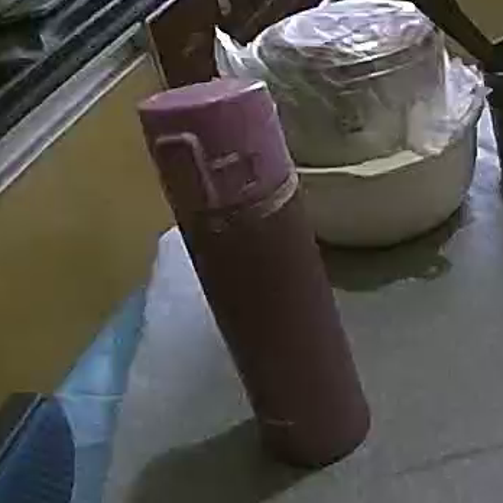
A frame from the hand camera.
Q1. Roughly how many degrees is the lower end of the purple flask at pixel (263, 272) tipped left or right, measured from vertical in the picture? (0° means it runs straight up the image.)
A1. Right by 18 degrees.

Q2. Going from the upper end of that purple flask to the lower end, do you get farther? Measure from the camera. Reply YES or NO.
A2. YES

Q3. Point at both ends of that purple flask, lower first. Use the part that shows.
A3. (327, 463) and (204, 78)

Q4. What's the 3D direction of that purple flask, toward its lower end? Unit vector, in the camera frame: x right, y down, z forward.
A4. [0.26, 0.81, 0.53]

